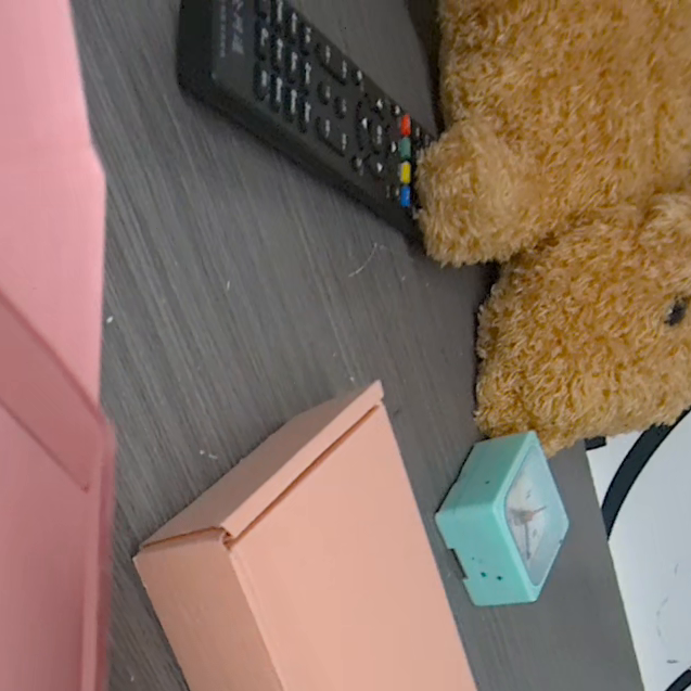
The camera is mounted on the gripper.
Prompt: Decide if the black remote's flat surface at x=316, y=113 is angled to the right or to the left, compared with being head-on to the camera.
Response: to the right

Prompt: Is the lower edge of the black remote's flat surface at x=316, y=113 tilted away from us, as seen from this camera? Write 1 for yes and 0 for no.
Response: 0

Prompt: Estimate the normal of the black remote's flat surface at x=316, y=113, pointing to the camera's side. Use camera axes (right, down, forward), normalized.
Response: (0.86, -0.15, -0.49)

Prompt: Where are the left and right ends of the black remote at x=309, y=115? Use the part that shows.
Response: x=171, y=27 and x=444, y=199

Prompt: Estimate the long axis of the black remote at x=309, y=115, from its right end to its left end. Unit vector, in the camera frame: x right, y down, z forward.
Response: (-0.53, -0.18, -0.83)

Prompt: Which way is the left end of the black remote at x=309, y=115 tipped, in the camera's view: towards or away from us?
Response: towards us

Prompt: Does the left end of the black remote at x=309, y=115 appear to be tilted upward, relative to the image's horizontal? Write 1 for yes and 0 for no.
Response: 1

